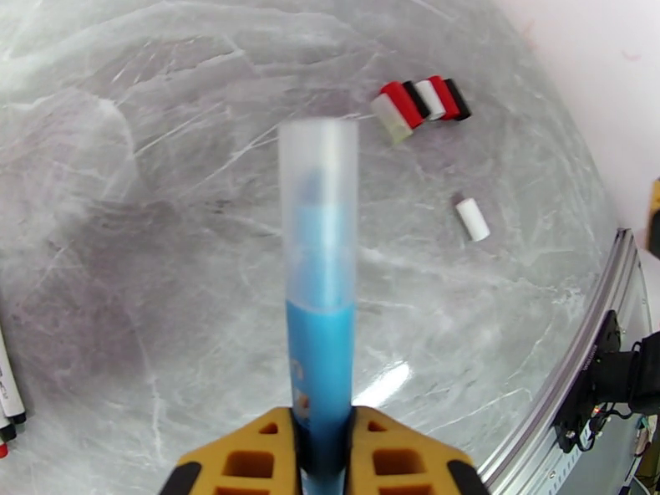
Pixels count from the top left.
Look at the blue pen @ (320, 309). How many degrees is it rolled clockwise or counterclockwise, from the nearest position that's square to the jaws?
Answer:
0°
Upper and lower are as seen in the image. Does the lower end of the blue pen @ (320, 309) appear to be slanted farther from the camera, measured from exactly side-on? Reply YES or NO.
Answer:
YES
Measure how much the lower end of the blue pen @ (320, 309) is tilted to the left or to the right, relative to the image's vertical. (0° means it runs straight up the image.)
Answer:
0°
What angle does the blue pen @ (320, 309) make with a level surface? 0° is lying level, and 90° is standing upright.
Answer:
23°
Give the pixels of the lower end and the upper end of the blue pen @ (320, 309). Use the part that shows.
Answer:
(322, 494) and (319, 118)
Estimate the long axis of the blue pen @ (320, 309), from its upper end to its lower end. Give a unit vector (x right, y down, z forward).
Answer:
[0.00, 0.97, 0.25]
